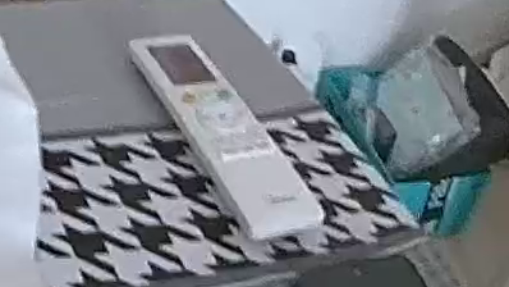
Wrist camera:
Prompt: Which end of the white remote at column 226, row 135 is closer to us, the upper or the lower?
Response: The lower end.

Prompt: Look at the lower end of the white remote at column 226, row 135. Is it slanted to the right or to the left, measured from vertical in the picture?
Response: To the right.

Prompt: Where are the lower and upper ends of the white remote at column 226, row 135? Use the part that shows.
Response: column 299, row 246 and column 146, row 27

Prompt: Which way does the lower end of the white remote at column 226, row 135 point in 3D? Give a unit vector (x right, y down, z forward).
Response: x=0.47, y=0.59, z=-0.65

